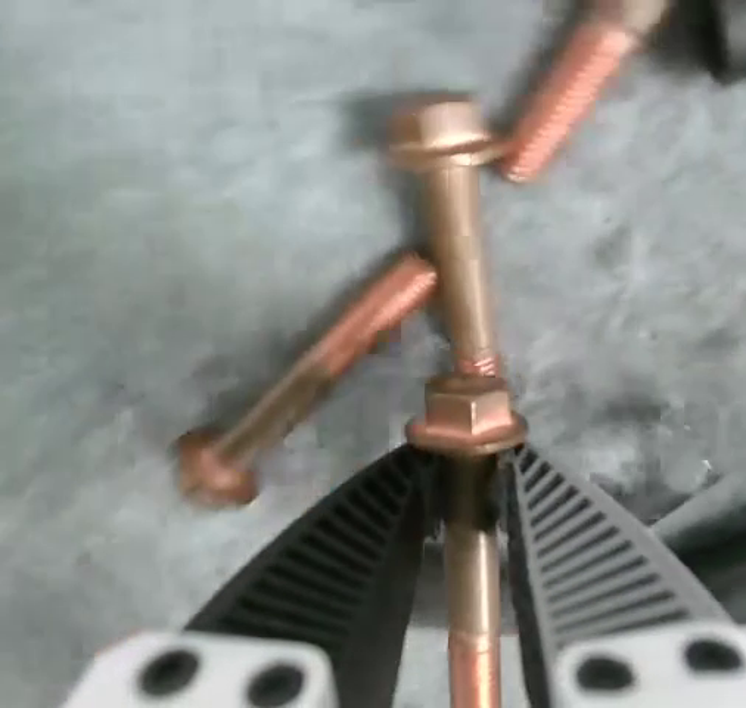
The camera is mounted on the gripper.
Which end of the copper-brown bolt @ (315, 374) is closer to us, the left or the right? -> the right end
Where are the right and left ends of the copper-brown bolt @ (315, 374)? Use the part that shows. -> (428, 263) and (189, 497)
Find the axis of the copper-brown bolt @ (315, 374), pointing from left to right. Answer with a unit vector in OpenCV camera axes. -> (0.67, -0.65, -0.37)
